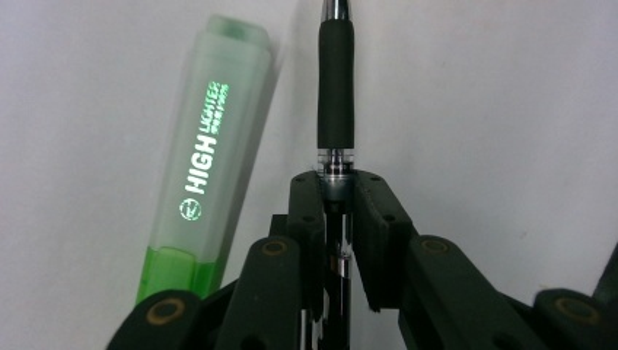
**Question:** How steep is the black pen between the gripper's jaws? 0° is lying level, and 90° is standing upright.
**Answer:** 4°.

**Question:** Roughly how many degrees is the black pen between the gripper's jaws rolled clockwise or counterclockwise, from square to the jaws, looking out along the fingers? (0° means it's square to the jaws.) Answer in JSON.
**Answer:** {"direction": "counterclockwise", "degrees": 2}

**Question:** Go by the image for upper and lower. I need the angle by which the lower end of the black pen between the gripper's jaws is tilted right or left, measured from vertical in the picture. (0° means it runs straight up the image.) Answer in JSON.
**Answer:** {"direction": "right", "degrees": 1}

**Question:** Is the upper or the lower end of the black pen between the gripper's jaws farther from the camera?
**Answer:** The lower end.

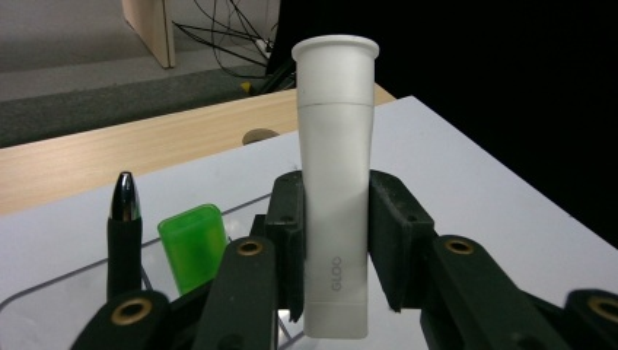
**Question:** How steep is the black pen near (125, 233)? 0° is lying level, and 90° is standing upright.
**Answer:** 53°.

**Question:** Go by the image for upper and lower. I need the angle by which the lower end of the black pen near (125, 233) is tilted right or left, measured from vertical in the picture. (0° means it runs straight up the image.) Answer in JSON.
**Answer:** {"direction": "left", "degrees": 1}

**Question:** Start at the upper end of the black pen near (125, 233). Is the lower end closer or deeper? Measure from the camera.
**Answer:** Deeper.

